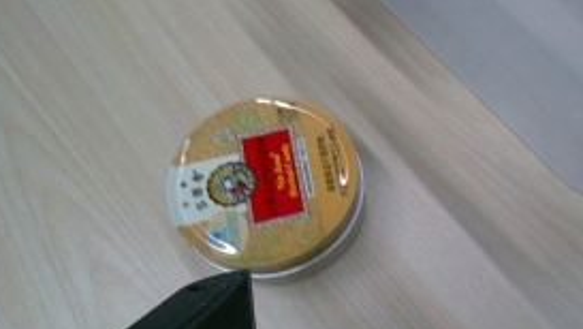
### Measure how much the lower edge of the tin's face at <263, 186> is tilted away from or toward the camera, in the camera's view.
29 deg toward the camera

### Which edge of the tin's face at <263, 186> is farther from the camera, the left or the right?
the left edge

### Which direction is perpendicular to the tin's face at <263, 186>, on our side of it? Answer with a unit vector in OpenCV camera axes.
[-0.24, -0.50, -0.83]

